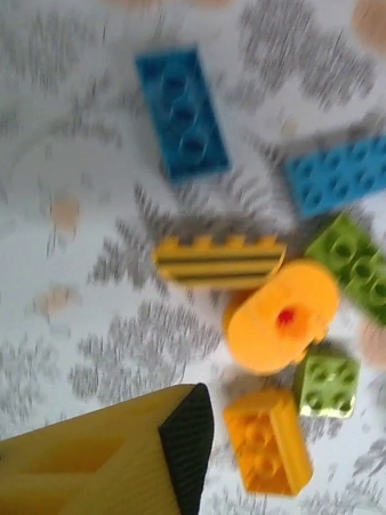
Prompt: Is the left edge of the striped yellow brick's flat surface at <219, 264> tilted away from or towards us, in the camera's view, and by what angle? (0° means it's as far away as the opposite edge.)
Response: towards us by 3°

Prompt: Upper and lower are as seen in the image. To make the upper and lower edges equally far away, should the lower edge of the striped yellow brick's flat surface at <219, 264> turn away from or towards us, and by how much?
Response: turn it towards us by 4°

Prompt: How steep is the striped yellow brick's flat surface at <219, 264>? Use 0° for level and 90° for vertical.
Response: 1°

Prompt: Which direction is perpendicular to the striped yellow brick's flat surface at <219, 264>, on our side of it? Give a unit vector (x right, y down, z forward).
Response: x=0.00, y=0.05, z=-1.00

